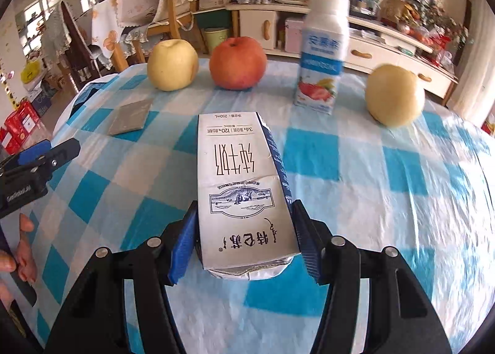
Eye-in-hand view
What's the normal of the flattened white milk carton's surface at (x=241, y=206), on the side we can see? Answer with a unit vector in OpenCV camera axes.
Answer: (0.03, -0.54, -0.84)
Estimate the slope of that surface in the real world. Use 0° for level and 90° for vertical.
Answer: 5 degrees
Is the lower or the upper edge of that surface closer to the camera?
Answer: the lower edge
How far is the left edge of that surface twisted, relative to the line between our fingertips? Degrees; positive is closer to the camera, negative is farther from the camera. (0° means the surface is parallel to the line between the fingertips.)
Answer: 2
